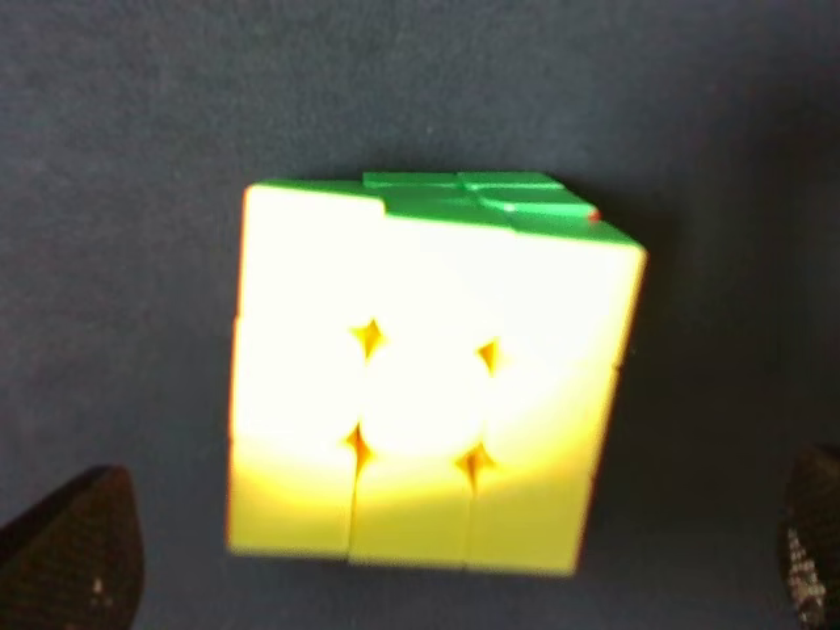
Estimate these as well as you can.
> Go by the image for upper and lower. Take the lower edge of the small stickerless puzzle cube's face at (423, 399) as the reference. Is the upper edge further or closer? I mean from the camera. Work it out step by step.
Normal (right, down, forward): (0.06, 0.30, -0.95)
Result: Closer.
